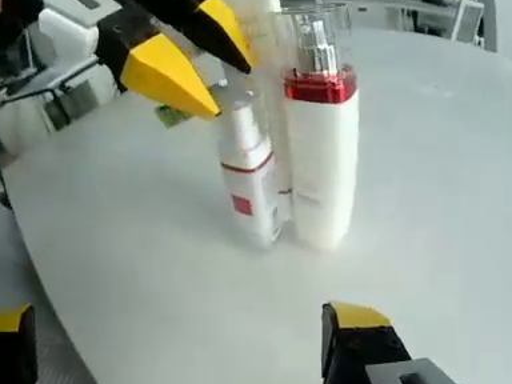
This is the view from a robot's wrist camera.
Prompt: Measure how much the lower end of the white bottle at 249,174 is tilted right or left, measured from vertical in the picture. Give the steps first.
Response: Ends: lower 262,247; upper 232,101
Result: 12° right

